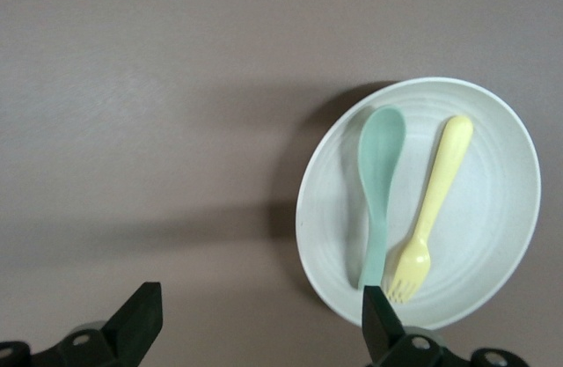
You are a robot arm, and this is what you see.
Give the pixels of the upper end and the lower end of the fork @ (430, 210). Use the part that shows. (461, 115) and (400, 304)
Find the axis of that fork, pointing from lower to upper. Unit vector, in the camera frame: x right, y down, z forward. (0.25, -0.96, -0.15)
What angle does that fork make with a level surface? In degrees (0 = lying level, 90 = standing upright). 1 degree.
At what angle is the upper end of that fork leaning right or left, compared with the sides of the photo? 18 degrees right.
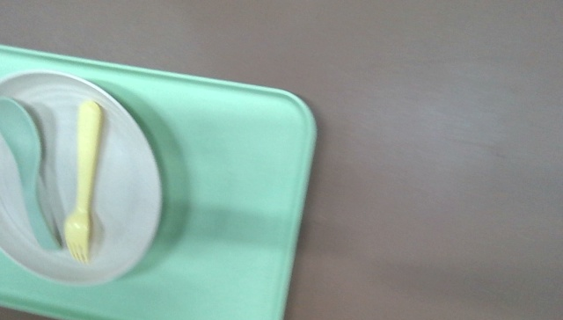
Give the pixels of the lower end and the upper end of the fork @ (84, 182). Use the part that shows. (76, 263) and (93, 100)
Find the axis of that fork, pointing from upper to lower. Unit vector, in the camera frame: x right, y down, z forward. (-0.25, 0.96, 0.10)
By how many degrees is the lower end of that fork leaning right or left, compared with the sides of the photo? 6 degrees left.
